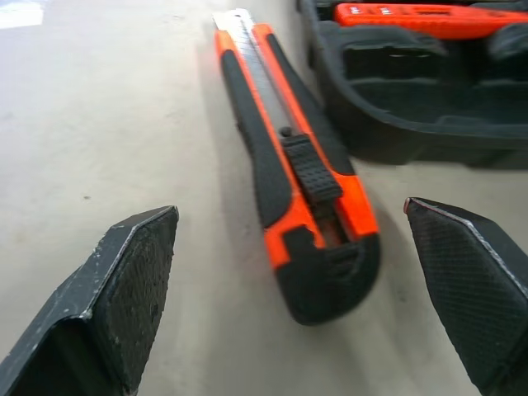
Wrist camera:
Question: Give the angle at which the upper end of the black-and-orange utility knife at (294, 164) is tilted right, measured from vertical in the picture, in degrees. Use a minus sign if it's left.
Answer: -21

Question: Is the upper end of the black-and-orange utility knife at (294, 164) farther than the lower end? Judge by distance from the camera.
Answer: Yes

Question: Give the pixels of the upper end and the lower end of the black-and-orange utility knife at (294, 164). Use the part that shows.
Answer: (232, 7) and (352, 313)

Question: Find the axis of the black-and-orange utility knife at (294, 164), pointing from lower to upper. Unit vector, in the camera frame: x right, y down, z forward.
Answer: (-0.25, -0.82, 0.51)

